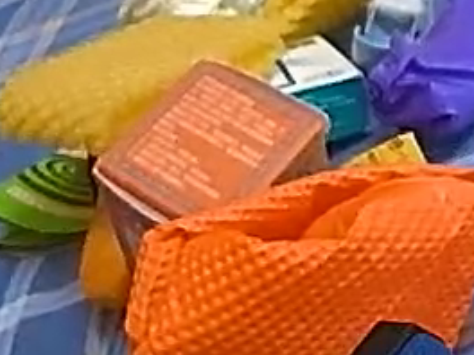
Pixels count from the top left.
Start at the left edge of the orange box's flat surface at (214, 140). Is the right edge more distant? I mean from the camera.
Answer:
No
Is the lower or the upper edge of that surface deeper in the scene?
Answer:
The upper edge
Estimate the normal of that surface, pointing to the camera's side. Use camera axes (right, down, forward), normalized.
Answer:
x=-0.13, y=-0.66, z=-0.74
